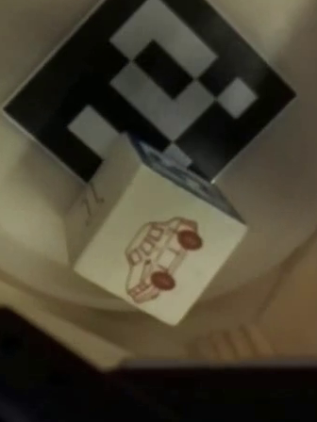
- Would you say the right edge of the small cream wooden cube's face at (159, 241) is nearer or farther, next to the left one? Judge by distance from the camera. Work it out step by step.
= Normal (right, down, forward): [0.18, 0.38, -0.91]
Result: farther
